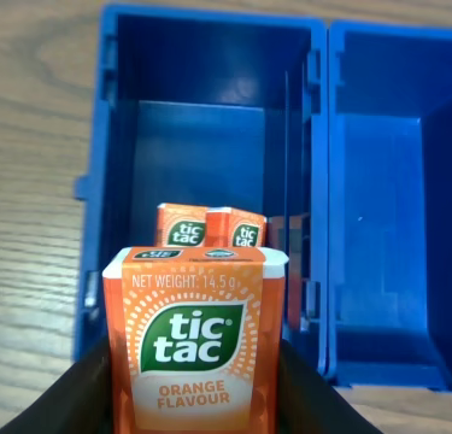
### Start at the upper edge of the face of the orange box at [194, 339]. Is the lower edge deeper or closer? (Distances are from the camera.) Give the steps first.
Normal (right, down, forward): x=0.07, y=0.12, z=-0.99
Result: deeper

